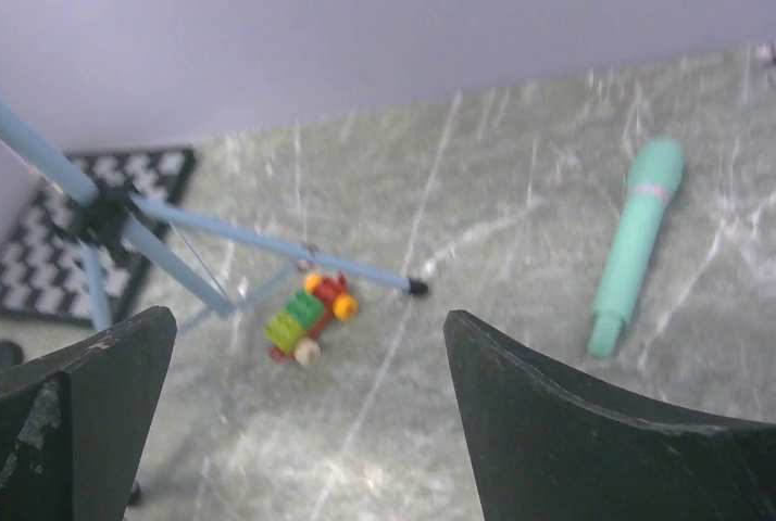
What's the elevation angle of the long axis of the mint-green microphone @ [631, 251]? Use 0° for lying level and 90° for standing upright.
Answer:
4 degrees.
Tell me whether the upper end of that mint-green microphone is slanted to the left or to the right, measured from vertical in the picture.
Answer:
To the right.
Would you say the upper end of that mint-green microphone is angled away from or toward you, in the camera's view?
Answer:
Away from me.
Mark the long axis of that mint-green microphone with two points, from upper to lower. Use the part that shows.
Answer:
[665, 138] and [599, 356]
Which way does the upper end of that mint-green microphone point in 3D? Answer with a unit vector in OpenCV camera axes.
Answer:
(0.40, -0.86, 0.32)
